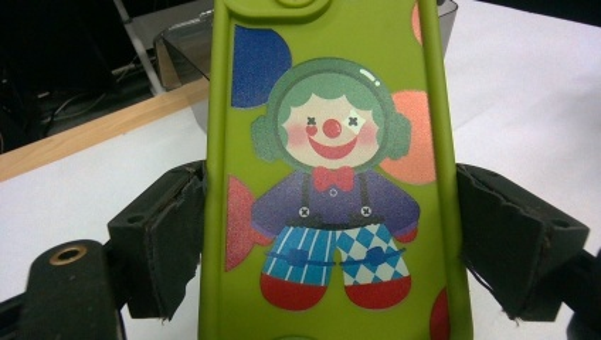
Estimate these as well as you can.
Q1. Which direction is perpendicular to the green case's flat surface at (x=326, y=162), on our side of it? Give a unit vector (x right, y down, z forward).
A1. x=-0.02, y=-0.17, z=-0.98

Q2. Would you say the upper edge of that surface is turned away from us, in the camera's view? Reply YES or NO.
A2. YES

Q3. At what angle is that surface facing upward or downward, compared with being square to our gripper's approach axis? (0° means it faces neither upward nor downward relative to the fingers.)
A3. Up by 27°.

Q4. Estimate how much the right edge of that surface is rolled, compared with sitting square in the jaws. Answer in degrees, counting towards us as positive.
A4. 1

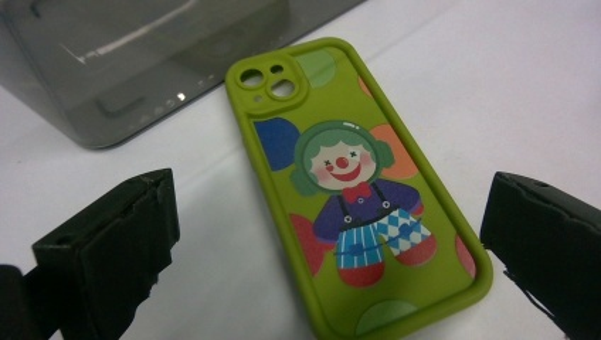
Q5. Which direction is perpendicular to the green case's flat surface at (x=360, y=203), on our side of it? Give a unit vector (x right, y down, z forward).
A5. x=0.00, y=-0.45, z=-0.89

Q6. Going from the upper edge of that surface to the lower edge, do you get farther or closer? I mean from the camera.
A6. Closer.

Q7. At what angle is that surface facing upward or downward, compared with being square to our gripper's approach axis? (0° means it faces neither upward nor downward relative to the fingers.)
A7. Up by 44°.

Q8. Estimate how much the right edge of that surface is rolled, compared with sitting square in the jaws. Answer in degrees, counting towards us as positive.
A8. 0

